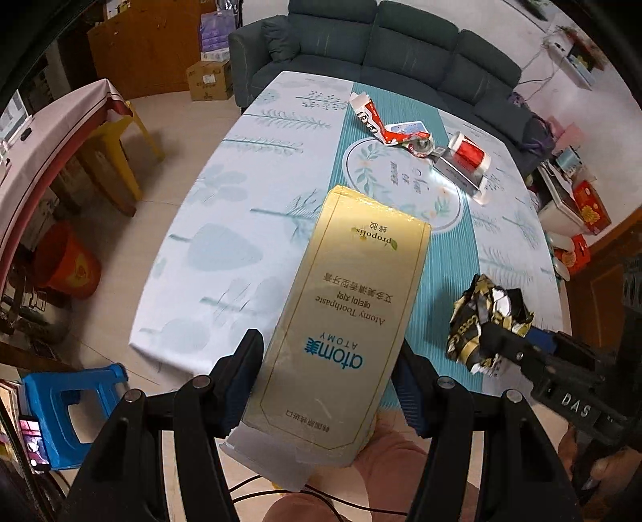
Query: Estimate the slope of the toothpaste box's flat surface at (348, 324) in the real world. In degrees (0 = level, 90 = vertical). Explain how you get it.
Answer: Normal (right, down, forward): (-0.02, -0.25, -0.97)
Up: (0.13, -0.44, -0.89)
Result: 15°
